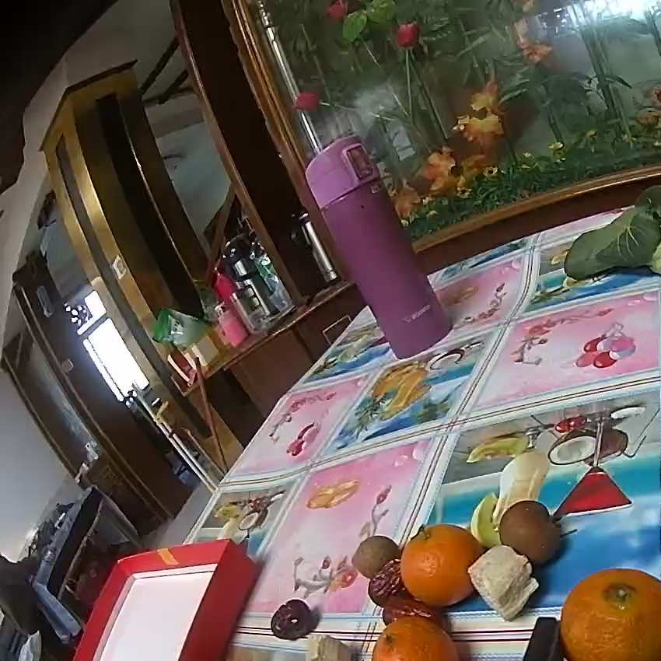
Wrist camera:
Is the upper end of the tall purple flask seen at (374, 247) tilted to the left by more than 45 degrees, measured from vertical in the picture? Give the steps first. Ends: upper (326, 146); lower (427, 348)
Result: No
